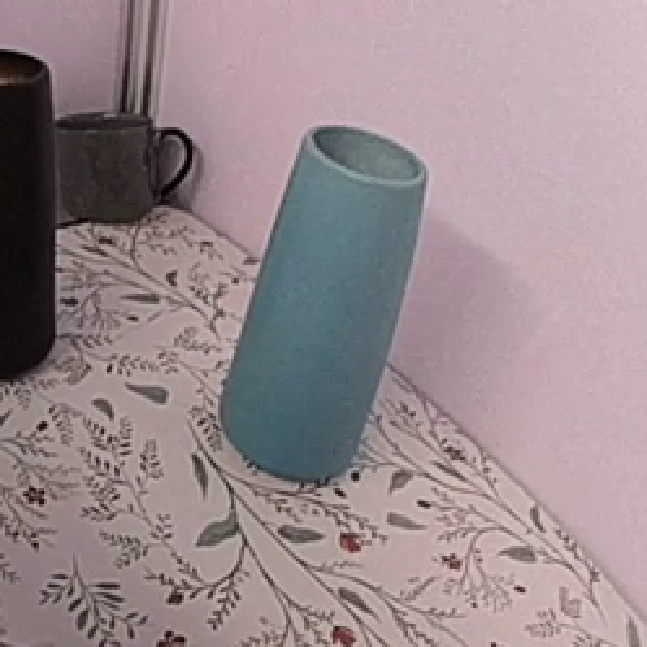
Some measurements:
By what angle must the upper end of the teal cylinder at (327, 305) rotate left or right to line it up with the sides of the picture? Turn it left by 15°.
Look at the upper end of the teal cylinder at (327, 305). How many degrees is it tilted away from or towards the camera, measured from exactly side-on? Towards the camera by 29°.
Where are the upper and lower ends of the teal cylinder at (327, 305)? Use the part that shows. (368, 132) and (278, 475)
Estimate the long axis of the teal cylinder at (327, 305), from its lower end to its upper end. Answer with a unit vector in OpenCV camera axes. (0.25, -0.84, -0.49)
